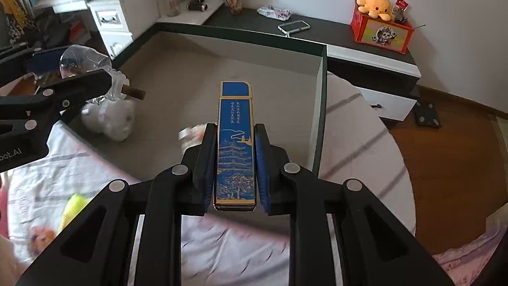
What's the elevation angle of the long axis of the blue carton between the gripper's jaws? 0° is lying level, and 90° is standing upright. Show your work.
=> Ends: upper [235, 81]; lower [236, 210]
Axis, lower to upper (right, down, forward): x=-0.07, y=-0.82, z=0.56
Up: x=0.03, y=-0.50, z=-0.86
Result: 4°
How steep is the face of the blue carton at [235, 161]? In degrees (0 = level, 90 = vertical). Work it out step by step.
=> Normal (right, down, forward): x=0.11, y=-0.58, z=-0.81
Up: x=0.03, y=-0.50, z=-0.86
Result: 7°
